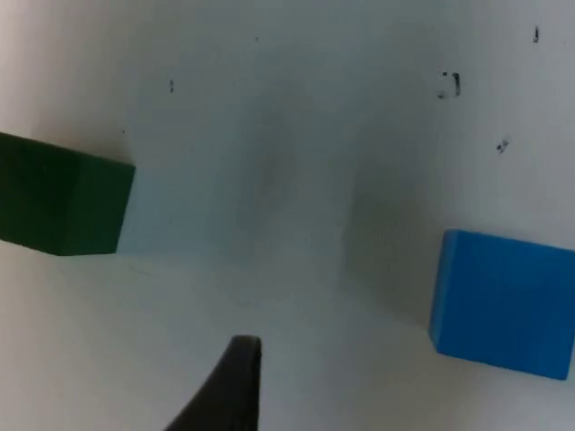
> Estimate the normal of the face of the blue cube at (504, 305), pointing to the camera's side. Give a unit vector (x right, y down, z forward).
x=-0.20, y=-0.06, z=-0.98
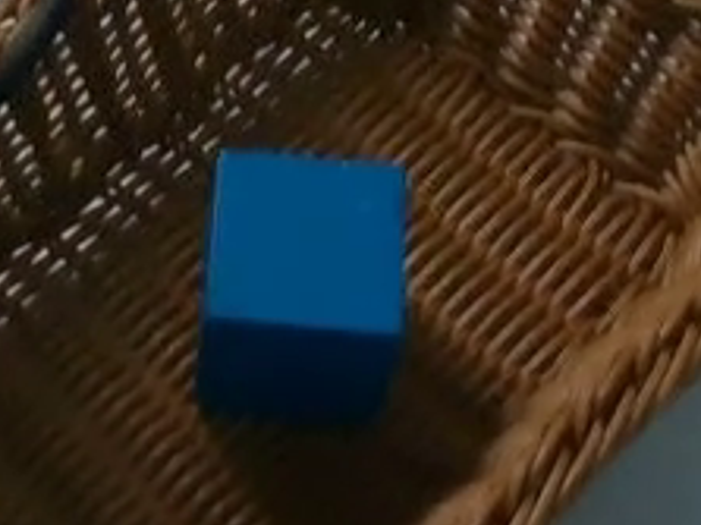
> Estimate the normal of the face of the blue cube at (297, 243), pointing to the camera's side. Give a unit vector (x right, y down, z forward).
x=0.07, y=-0.56, z=-0.83
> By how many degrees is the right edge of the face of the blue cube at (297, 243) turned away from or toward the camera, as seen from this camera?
3 degrees away
